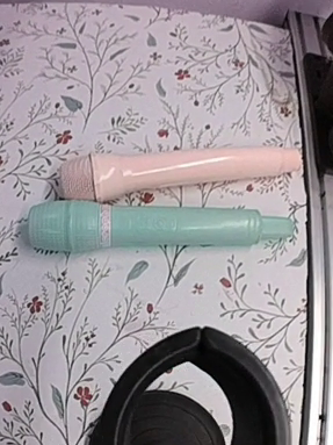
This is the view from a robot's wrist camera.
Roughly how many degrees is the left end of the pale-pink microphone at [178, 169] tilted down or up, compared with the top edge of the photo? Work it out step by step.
Ends: left [56, 185]; right [301, 160]
Result: Down by 6 deg.
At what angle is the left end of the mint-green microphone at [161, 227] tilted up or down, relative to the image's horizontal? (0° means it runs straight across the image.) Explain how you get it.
Ends: left [28, 226]; right [294, 231]
Result: Up by 1 deg.
